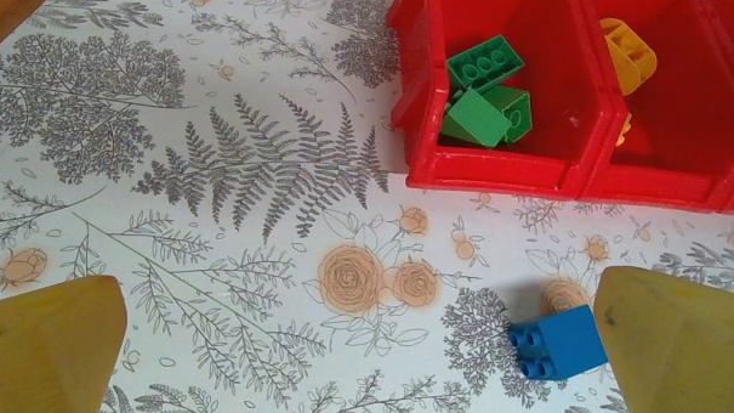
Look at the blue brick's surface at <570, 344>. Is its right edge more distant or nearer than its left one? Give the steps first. Normal (right, down, forward): [0.27, -0.29, -0.92]
Result: more distant
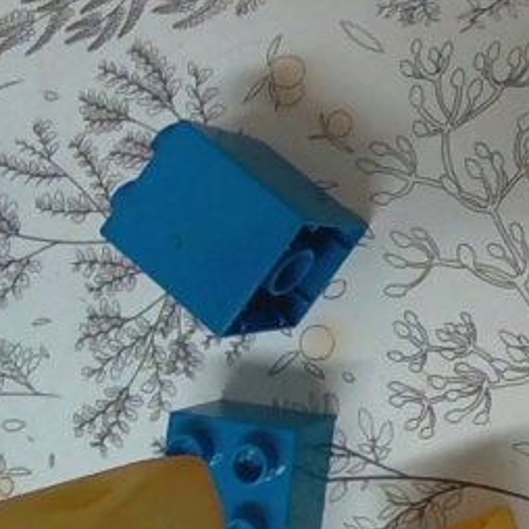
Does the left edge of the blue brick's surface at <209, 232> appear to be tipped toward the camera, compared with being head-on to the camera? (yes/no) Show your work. Normal (right, down, forward): [-0.52, 0.01, -0.85]
Result: no
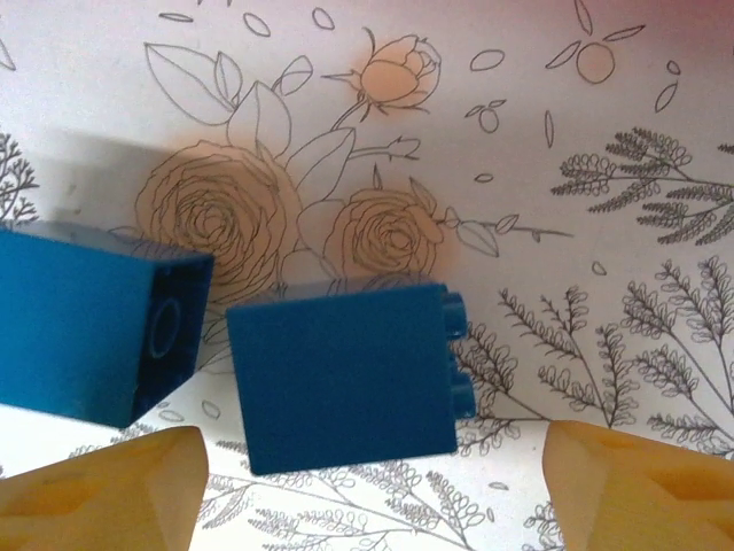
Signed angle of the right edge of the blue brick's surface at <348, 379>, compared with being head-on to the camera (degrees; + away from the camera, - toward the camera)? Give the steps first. Normal (right, down, forward): [-0.01, 0.08, -1.00]
Result: -3
